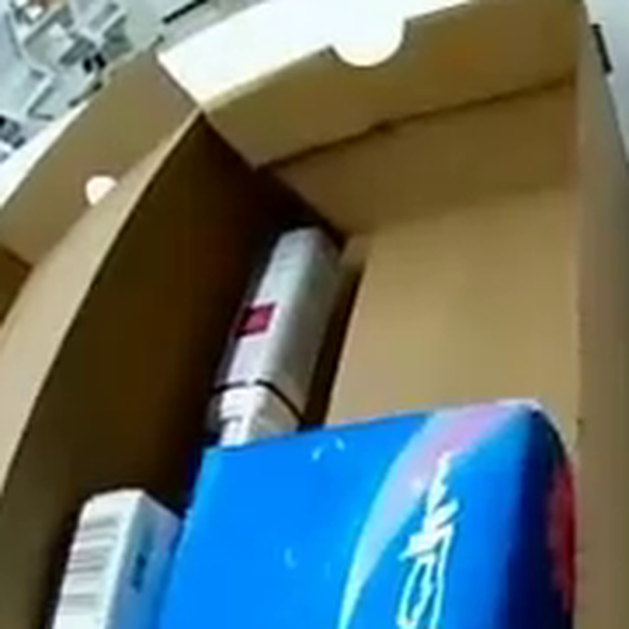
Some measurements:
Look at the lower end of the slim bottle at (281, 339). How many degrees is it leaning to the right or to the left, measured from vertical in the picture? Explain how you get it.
Ends: lower (247, 451); upper (321, 230)
Result: 19° to the left.
